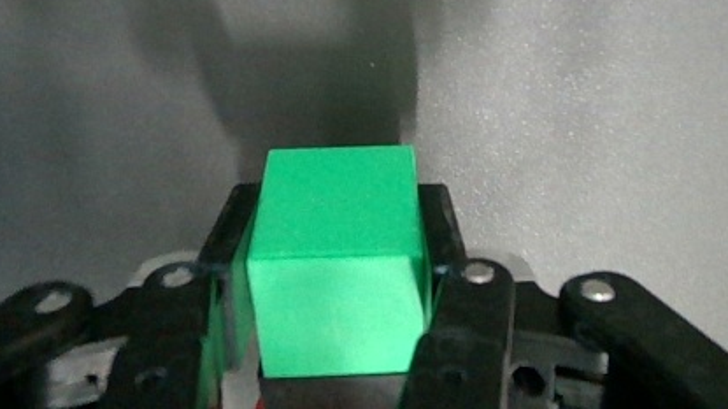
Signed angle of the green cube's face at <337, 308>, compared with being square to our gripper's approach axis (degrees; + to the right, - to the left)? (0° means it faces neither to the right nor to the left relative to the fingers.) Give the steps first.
Normal (right, down, forward): [0.01, 0.56, -0.83]
Fingers: [0.03, -0.38, 0.93]
Result: 2

